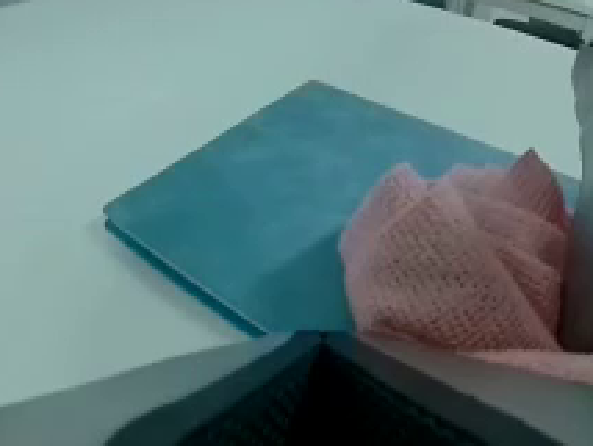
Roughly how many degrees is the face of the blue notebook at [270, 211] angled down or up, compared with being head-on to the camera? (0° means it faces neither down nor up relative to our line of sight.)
Up by 46°
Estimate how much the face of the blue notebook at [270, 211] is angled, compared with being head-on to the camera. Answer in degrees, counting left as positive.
-4
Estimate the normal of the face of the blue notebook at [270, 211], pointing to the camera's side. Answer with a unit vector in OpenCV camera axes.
x=0.09, y=-0.69, z=-0.71
